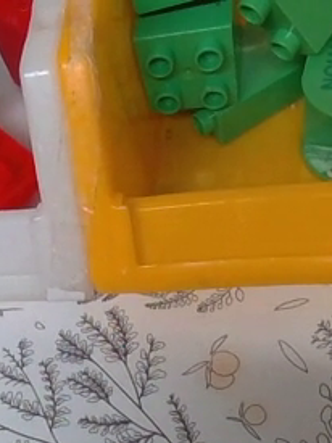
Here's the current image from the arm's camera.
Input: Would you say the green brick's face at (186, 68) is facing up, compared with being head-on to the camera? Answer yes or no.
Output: No.
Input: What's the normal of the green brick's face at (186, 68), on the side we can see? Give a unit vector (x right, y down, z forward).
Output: [-0.09, 0.77, -0.64]
